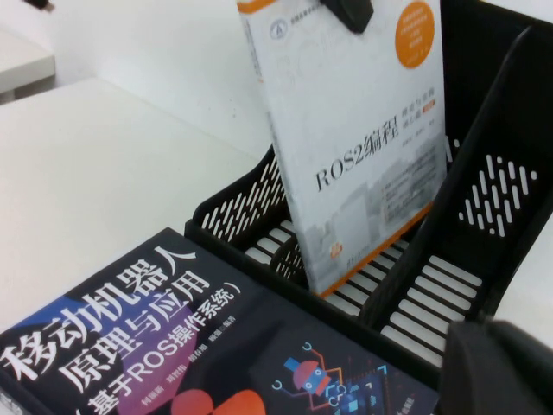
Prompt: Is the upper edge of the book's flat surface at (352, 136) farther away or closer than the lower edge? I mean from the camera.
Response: closer

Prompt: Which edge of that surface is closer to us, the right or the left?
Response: left

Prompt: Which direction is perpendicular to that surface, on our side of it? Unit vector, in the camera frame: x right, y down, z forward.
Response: x=0.70, y=0.29, z=-0.65

